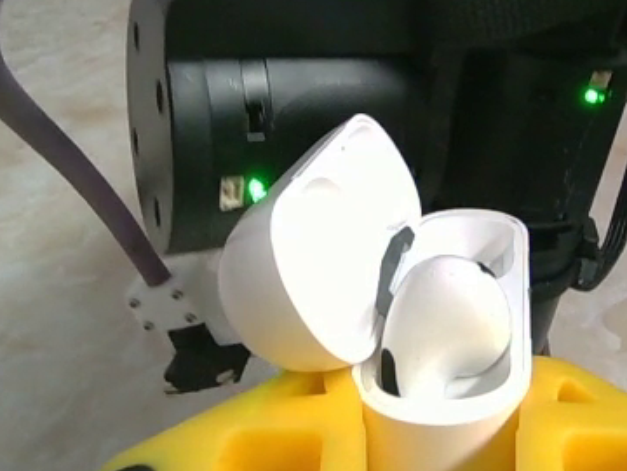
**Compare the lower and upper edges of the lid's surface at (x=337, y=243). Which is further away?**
Upper.

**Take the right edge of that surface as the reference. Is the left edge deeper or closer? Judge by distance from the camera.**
Closer.

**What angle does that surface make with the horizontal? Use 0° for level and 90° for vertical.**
51°.

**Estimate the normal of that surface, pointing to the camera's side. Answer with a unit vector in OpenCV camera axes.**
(0.79, -0.41, -0.46)

